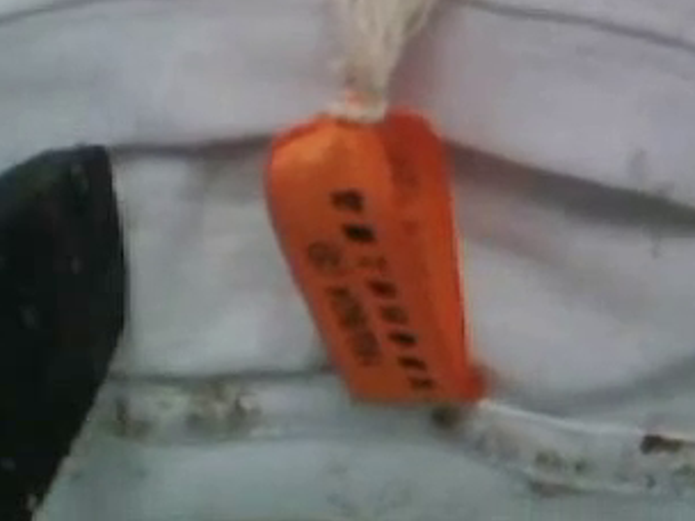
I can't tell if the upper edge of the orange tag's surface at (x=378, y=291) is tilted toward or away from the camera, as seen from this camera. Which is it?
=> Toward
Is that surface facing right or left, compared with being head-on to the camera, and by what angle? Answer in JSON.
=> {"direction": "left", "degrees": 3}
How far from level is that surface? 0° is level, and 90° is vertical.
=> 18 degrees
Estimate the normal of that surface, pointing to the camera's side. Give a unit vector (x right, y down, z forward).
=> [-0.05, 0.80, -0.60]
